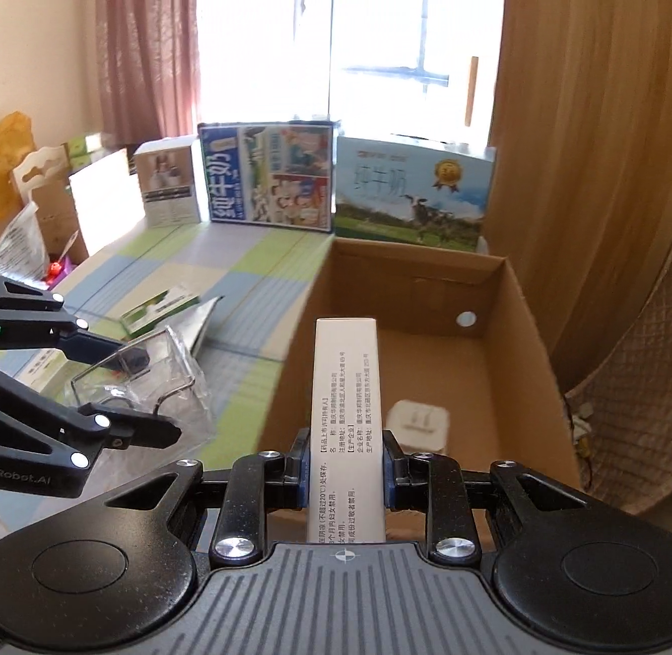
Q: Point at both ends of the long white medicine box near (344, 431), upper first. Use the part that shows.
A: (344, 317) and (345, 543)
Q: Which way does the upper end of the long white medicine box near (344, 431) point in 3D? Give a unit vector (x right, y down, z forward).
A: (0.01, -0.78, 0.62)
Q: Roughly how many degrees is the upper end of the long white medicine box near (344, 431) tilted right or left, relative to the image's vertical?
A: 0°
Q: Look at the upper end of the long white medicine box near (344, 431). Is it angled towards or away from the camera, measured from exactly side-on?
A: Away
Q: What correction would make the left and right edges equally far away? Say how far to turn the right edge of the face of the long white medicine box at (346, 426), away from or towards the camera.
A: Turn it 2° away from the camera
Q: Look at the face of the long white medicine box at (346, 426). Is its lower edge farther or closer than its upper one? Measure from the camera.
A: Closer
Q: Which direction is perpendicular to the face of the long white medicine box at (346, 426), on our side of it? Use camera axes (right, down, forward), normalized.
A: (-0.06, -0.62, -0.78)
